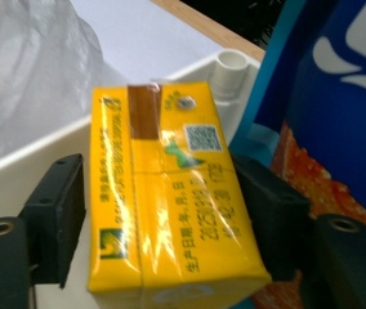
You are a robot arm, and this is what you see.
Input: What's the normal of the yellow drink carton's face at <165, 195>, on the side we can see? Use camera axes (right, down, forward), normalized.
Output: [0.15, -0.55, -0.82]
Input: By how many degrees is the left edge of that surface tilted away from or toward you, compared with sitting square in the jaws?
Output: 1 degree away.
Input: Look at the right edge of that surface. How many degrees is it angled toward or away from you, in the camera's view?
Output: 7 degrees away.
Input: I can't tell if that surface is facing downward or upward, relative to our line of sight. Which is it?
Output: Up.
